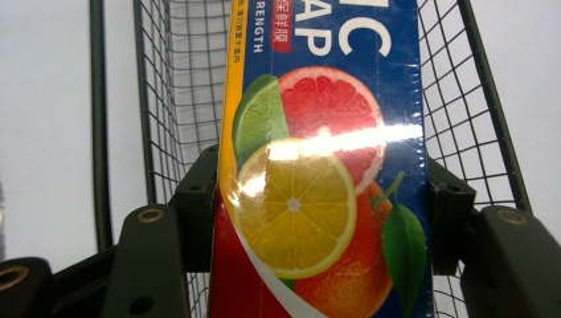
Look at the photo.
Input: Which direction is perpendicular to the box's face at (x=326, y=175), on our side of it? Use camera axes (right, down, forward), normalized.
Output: [-0.03, -0.20, -0.98]
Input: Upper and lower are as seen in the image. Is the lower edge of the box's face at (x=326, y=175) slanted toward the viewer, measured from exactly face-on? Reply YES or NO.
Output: YES
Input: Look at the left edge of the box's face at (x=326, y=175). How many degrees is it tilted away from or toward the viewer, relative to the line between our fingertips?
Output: 2° away from the viewer
